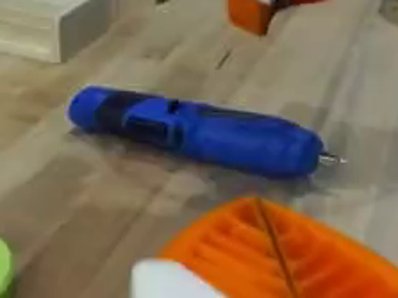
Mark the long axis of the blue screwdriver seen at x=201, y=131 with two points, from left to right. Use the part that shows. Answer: x=69, y=102 and x=341, y=162
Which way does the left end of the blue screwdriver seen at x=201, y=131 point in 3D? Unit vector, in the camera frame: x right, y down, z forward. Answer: x=-0.93, y=-0.22, z=0.28
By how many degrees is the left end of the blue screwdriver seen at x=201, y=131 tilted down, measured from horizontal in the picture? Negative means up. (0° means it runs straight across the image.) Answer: -12
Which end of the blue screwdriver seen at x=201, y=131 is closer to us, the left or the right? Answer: the right end
